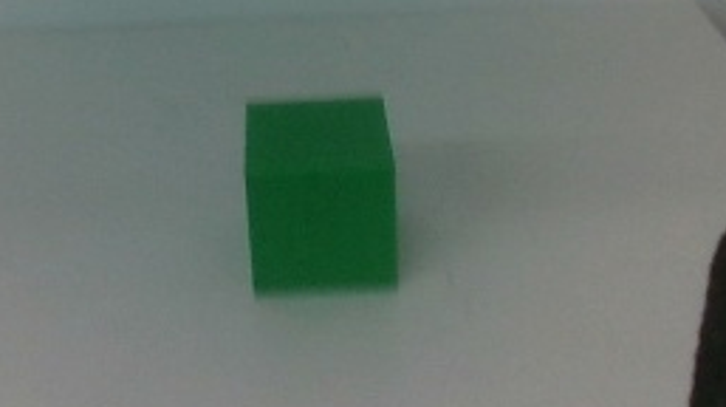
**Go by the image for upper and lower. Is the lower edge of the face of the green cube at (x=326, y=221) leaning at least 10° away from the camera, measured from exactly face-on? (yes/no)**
Yes.

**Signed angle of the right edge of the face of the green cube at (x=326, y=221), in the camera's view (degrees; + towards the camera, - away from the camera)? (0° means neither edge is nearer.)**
-4

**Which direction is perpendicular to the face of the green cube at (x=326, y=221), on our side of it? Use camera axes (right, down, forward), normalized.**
[0.08, 0.55, -0.83]

